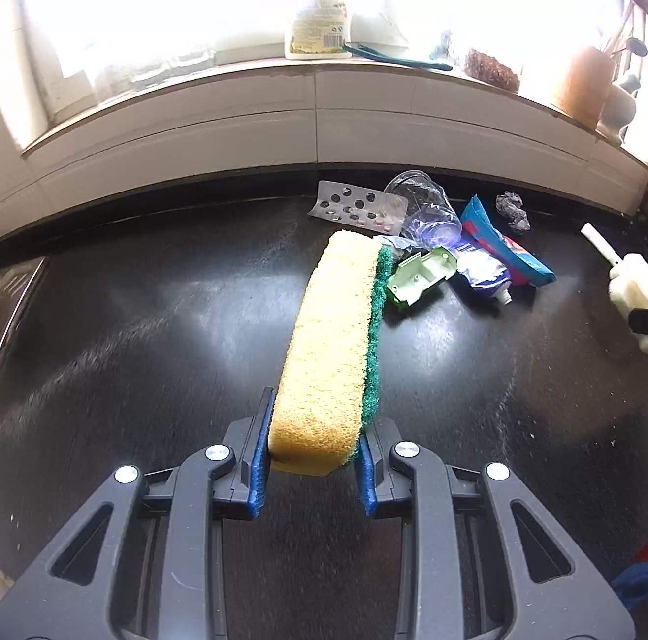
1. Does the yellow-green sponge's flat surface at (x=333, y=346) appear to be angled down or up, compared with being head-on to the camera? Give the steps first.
Normal (right, down, forward): [0.19, -0.61, -0.77]
Result: Up.
